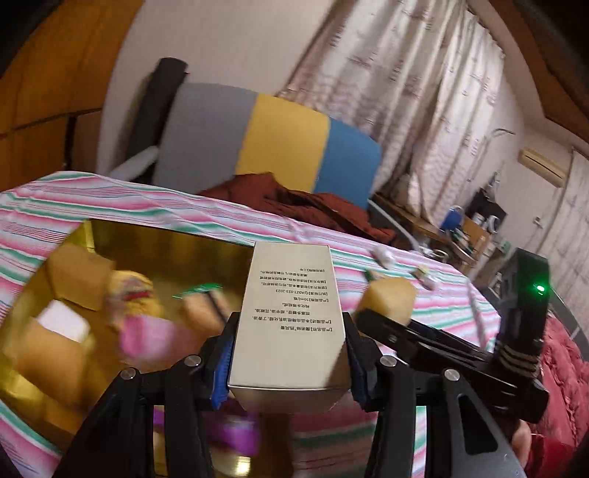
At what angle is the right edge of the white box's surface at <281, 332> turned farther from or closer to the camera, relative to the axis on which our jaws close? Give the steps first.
Normal (right, down, forward): x=0.07, y=-0.81, z=-0.59
Line between the fingertips: x=1.00, y=0.01, z=0.03
Result: farther by 3 degrees
